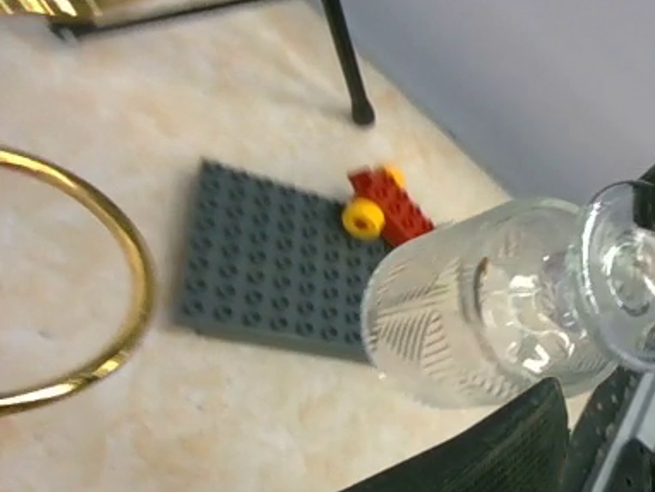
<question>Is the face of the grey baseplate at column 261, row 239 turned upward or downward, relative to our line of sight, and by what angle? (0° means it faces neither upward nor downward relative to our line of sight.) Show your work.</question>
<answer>Normal (right, down, forward): (0.39, -0.52, -0.76)
Result: 34 degrees up</answer>
